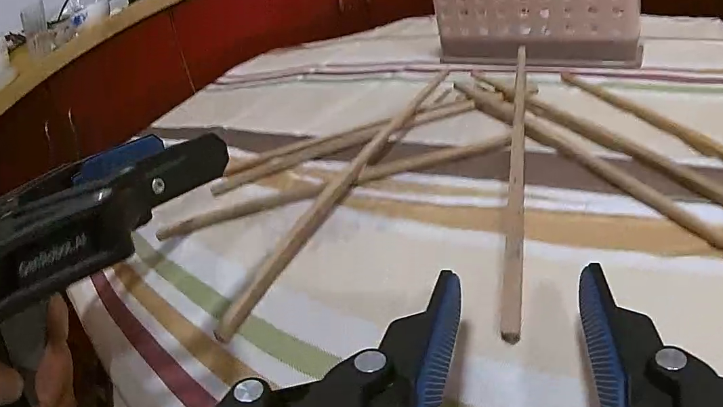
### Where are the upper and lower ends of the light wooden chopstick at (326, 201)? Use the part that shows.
(447, 71) and (220, 341)

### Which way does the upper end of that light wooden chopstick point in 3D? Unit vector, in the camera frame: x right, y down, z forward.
(0.51, -0.63, 0.59)

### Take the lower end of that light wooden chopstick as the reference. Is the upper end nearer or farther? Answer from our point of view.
Farther

